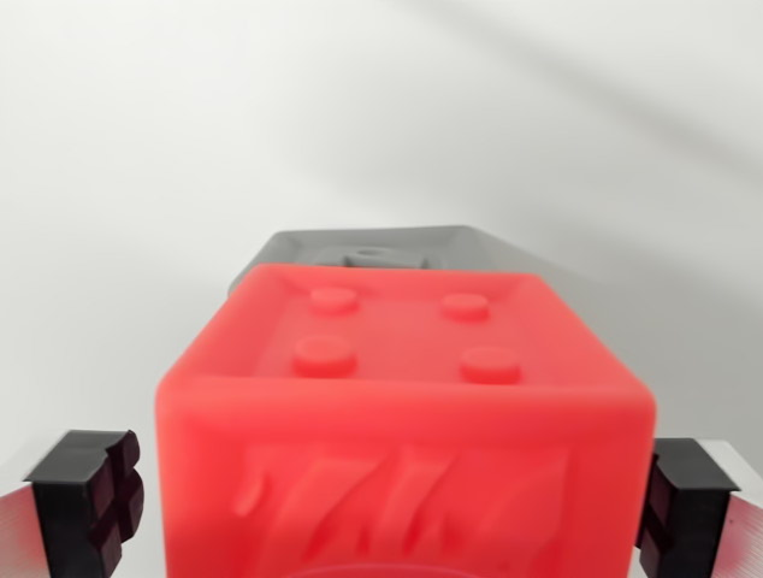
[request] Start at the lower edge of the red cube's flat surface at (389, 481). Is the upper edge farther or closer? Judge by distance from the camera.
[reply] closer
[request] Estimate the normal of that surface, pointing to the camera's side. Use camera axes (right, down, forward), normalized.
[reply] [0.04, 0.28, -0.96]
